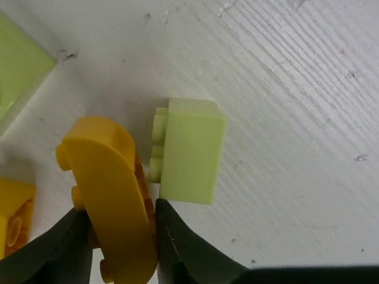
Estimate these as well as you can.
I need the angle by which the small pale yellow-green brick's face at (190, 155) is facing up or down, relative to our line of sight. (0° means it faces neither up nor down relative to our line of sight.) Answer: 17 degrees down
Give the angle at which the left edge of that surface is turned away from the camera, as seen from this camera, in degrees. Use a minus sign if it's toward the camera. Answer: -4
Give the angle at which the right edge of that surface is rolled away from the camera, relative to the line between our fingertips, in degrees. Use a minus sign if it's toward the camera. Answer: -4
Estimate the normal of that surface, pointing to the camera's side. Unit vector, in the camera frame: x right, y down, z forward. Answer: [0.06, 0.25, -0.97]
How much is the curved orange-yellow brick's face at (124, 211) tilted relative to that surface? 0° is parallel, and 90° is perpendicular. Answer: 14 degrees
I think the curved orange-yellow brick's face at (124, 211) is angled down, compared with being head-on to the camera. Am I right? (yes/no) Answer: yes
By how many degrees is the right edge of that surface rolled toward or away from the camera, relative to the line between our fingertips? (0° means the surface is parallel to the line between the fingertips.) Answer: 6 degrees away from the camera
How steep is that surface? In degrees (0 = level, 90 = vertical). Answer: 13 degrees
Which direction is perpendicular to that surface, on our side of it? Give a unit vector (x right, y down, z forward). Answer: [0.23, 0.39, -0.89]
